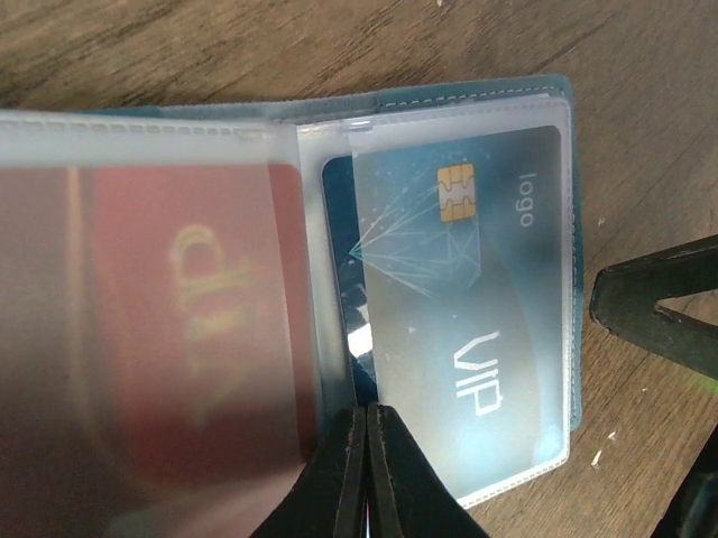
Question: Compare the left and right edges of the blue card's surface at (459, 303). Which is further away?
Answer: right

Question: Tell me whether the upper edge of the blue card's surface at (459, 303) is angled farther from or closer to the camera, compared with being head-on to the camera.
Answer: closer

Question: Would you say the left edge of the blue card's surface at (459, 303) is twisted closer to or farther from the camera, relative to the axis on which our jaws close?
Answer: closer

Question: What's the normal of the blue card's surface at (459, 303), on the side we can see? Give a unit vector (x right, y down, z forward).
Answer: (0.32, 0.22, -0.92)

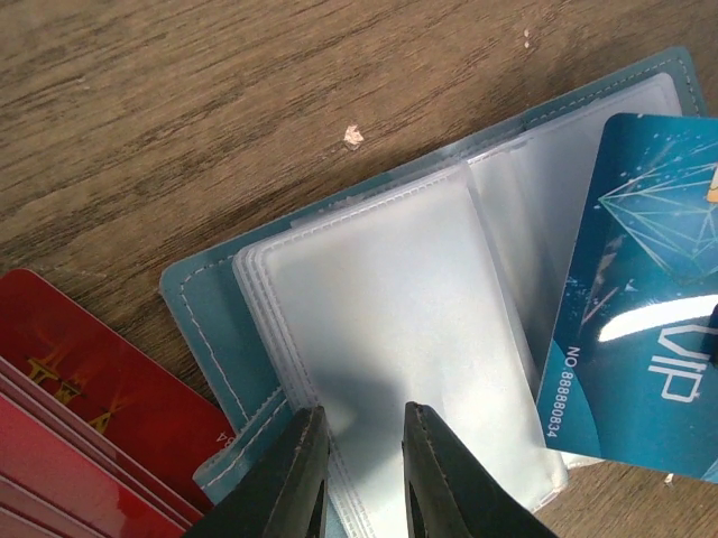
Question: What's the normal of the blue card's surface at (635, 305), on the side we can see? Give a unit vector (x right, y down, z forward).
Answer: (-0.31, 0.28, -0.91)

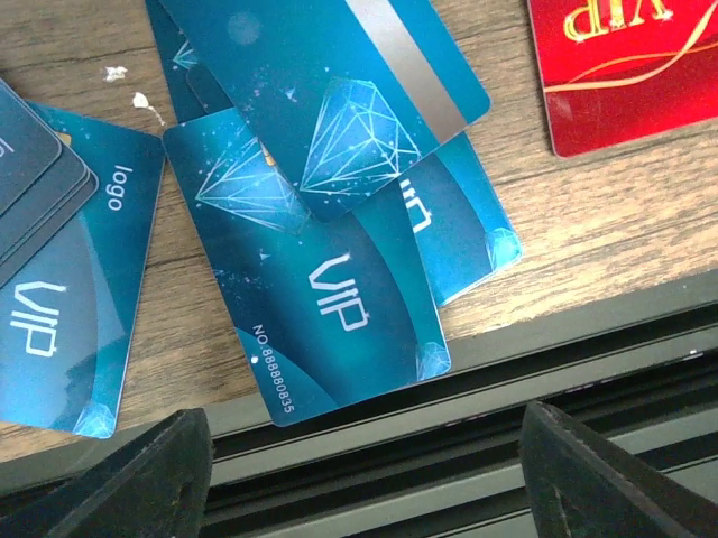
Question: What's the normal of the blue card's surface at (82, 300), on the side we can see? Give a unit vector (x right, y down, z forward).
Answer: (0.10, 0.17, -0.98)

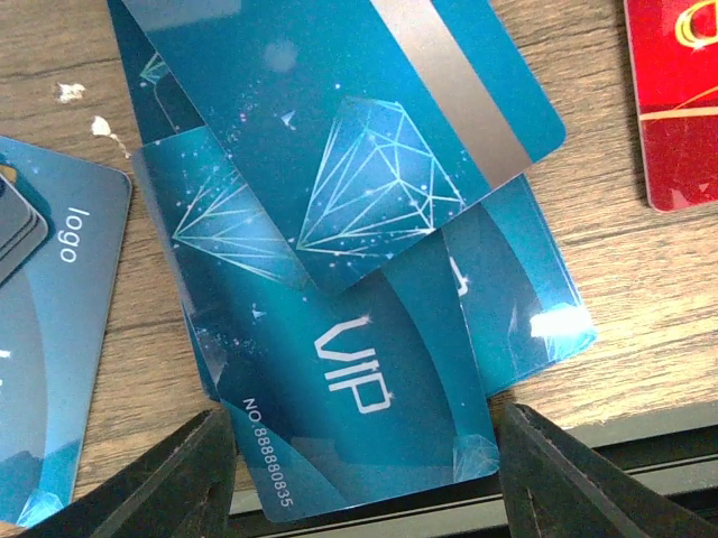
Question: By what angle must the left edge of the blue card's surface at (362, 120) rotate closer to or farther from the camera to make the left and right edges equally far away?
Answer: turn it closer to the camera by 1°

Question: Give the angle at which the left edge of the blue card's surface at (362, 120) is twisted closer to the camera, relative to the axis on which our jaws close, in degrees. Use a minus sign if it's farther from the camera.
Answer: -1

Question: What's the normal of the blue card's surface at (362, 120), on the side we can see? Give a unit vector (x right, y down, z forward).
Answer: (-0.03, 0.12, -0.99)

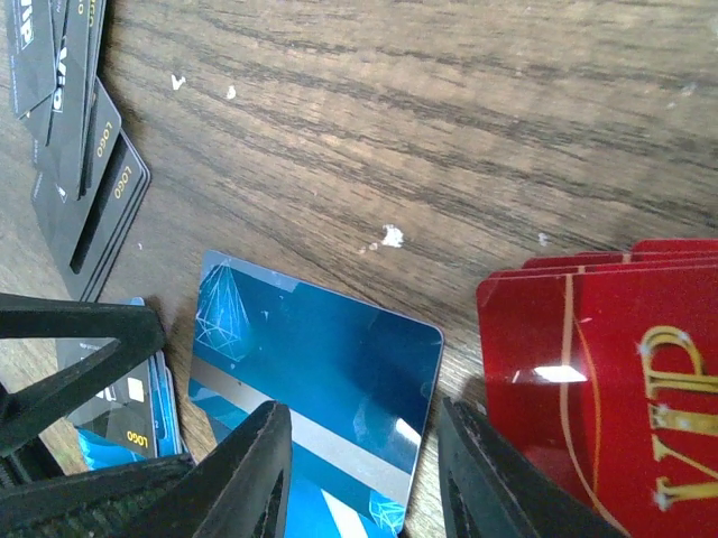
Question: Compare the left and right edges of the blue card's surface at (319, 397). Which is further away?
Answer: left

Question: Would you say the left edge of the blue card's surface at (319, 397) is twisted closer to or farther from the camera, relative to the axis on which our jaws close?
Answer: farther

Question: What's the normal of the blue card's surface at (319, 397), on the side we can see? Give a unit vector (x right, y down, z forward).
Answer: (-0.56, 0.06, -0.83)

